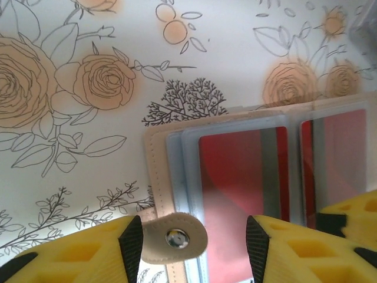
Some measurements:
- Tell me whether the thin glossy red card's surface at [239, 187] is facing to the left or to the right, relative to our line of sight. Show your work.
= Normal (right, down, forward): (0.27, 0.13, -0.96)
Result: To the right
